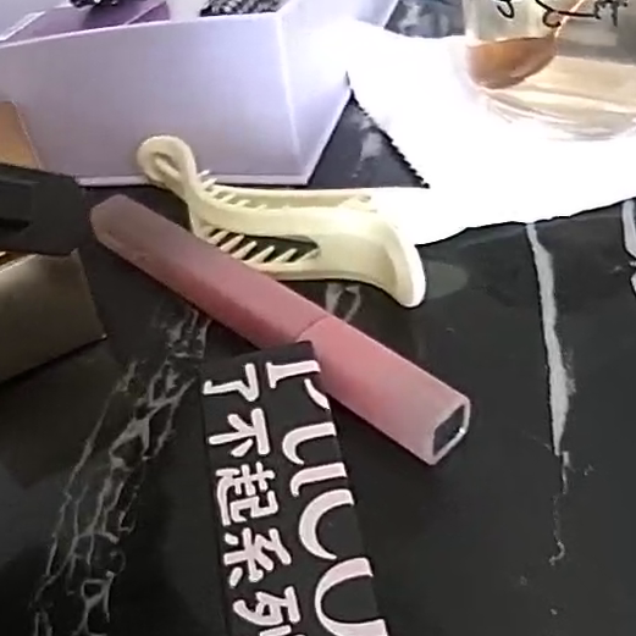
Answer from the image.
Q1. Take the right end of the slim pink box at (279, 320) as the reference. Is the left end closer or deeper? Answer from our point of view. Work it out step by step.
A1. Ends: left (93, 208); right (463, 436)
Axis, right to left (right, down, forward): [-0.69, -0.42, 0.59]
Result: deeper

